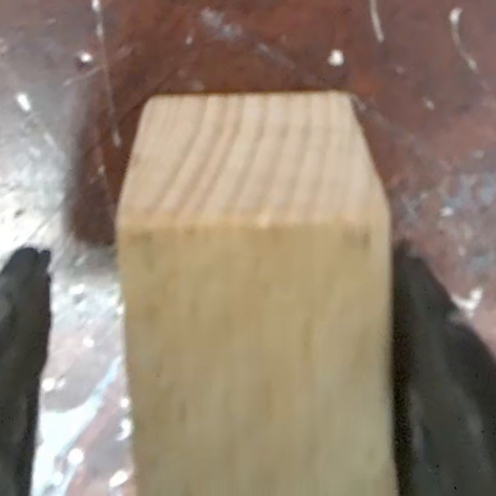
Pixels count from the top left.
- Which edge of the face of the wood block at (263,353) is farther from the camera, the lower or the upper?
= The lower edge
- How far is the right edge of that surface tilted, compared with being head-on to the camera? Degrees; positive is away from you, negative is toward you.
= 3
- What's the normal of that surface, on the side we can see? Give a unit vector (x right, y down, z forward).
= x=0.02, y=0.53, z=-0.85
